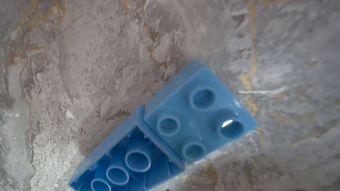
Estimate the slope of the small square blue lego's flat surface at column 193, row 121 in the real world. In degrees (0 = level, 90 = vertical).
4°
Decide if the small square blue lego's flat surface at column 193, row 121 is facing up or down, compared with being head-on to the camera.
down
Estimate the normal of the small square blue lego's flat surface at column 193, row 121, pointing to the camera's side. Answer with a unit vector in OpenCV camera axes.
(0.02, 0.31, -0.95)
